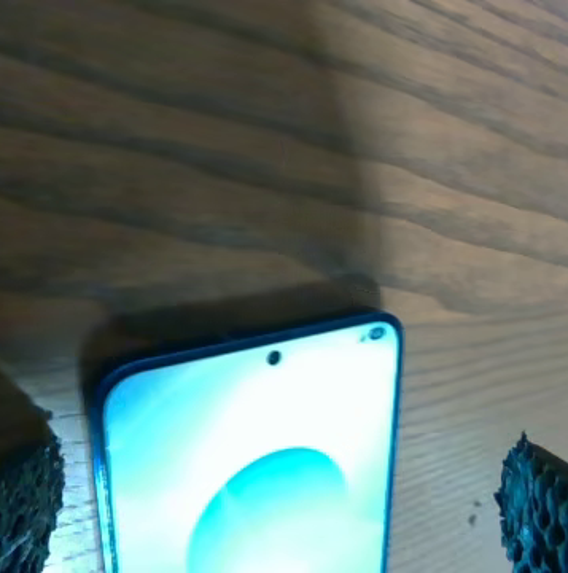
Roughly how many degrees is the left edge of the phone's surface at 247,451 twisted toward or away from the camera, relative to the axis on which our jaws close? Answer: 31 degrees toward
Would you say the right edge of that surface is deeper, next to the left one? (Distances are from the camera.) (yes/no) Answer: Yes
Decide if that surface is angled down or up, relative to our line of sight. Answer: Down
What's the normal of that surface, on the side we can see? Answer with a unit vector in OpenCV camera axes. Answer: x=0.52, y=0.20, z=-0.83
